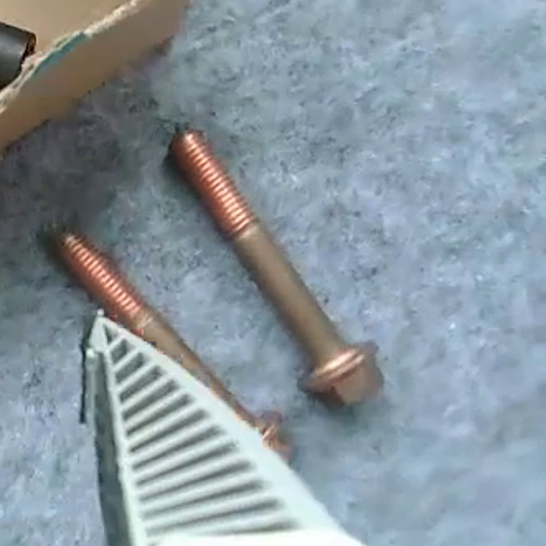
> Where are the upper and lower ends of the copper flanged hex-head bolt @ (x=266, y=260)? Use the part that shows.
(x=176, y=134) and (x=364, y=399)
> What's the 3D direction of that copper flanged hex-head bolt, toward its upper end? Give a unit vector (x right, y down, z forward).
x=-0.56, y=-0.83, z=0.00
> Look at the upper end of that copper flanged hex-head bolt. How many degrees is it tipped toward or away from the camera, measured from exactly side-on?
1° away.
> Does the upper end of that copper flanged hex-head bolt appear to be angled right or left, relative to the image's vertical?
Left.
